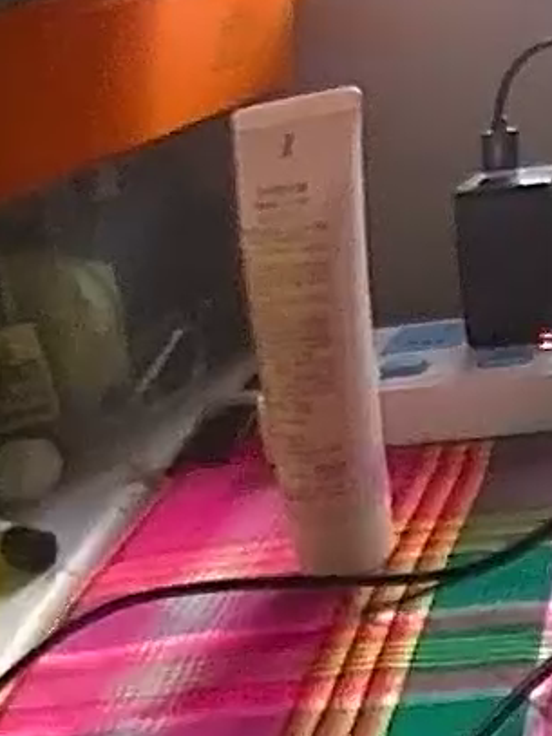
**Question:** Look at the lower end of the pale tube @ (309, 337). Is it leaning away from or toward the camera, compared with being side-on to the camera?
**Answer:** Away

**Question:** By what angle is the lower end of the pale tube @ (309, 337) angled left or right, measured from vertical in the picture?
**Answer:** 7 deg right

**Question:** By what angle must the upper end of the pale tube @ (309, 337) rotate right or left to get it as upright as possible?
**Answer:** Turn it 1 deg left

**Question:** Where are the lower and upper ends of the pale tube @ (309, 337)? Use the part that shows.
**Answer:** (351, 577) and (288, 96)

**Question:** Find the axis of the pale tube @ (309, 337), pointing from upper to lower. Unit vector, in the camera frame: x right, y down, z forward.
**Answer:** [0.22, 0.96, 0.19]

